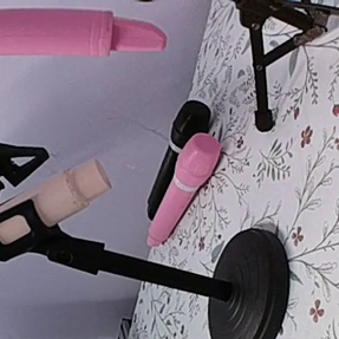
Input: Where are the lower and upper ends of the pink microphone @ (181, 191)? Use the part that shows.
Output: (151, 246) and (210, 135)
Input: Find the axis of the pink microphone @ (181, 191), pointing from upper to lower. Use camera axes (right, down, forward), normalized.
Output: x=-0.28, y=0.62, z=0.73
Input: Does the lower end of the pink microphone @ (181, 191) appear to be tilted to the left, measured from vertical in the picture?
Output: yes
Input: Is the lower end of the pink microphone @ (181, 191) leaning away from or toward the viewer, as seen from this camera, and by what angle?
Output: away by 51°
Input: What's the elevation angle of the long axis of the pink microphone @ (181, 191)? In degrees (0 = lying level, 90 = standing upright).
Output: 3°
